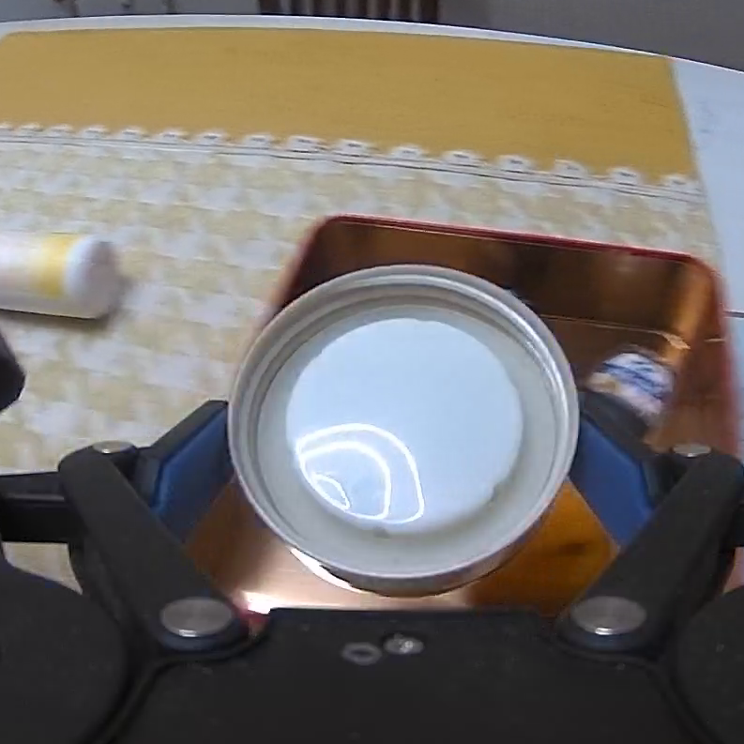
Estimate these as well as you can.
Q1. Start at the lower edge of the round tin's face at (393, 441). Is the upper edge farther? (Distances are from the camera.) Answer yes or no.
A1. Yes.

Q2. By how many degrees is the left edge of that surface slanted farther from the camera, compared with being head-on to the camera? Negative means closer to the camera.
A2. 6

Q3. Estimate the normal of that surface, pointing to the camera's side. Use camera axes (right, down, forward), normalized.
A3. [-0.12, -0.46, -0.88]

